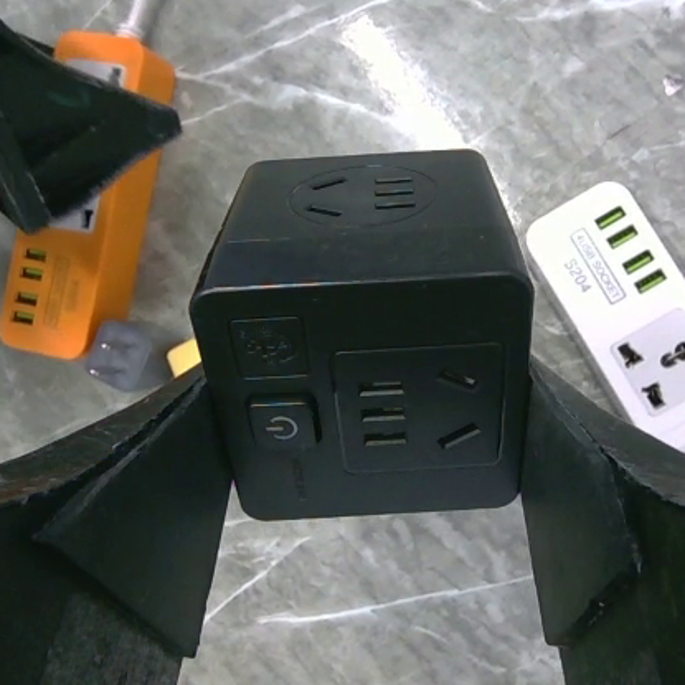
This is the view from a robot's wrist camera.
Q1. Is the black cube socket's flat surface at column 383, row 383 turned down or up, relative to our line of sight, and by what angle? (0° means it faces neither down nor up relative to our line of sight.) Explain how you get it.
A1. Normal (right, down, forward): x=-0.05, y=0.56, z=-0.83
Result: Down by 38°.

